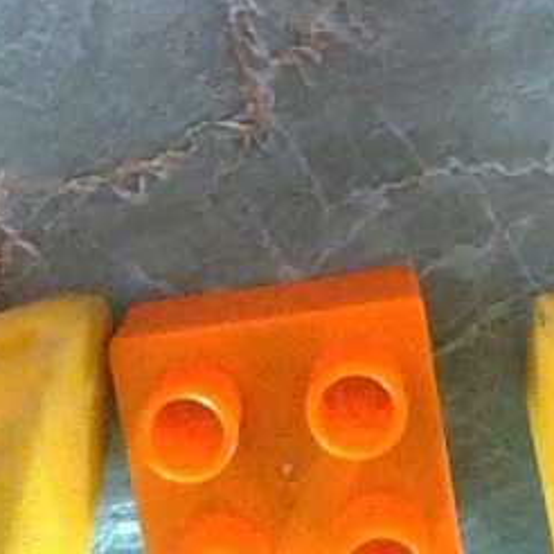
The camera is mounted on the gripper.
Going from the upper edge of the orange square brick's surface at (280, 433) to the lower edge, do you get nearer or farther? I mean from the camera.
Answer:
farther
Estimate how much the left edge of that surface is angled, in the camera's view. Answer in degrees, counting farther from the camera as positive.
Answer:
6
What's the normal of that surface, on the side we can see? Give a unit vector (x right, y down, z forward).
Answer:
(-0.10, 0.27, -0.96)
